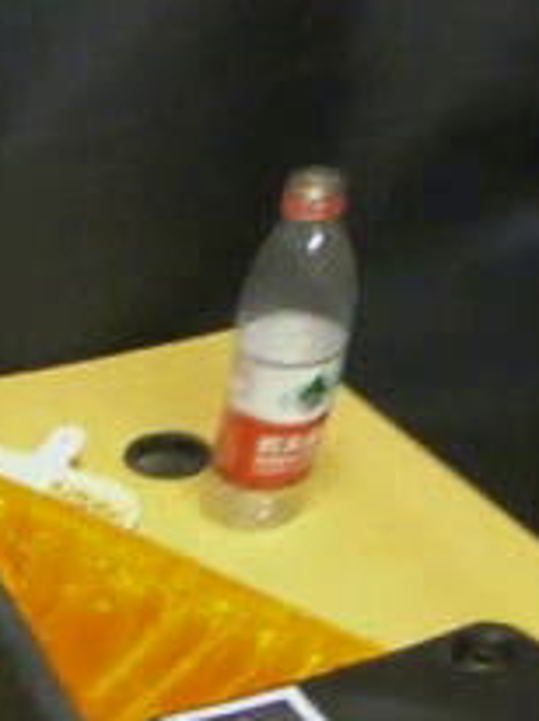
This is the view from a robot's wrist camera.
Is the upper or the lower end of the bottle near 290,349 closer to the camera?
upper

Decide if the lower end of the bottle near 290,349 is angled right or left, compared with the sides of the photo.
left

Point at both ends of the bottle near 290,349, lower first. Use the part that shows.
246,526 and 317,168

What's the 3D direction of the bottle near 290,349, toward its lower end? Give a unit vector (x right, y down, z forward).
[-0.13, 0.93, 0.34]

